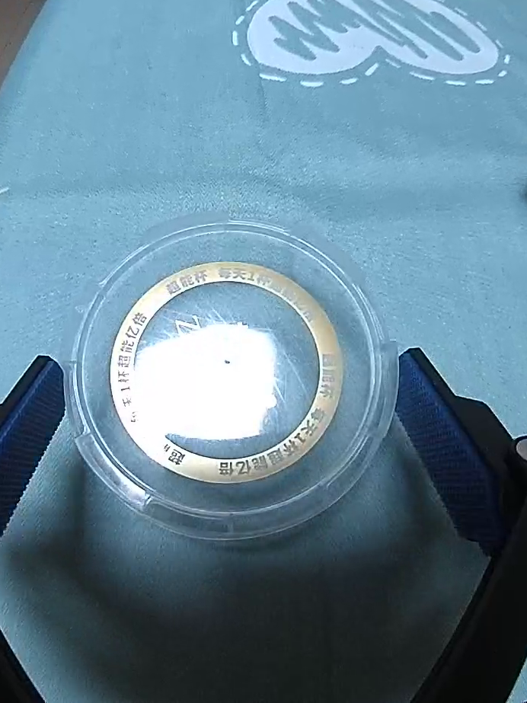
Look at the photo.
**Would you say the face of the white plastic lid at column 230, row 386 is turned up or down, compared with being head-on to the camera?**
up

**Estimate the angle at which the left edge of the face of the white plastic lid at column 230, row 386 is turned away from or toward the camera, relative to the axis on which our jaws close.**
1° away from the camera

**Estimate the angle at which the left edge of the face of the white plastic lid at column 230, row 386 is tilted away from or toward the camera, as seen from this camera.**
0°

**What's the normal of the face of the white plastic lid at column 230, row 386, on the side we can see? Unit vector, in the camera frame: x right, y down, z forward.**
(0.07, -0.23, -0.97)

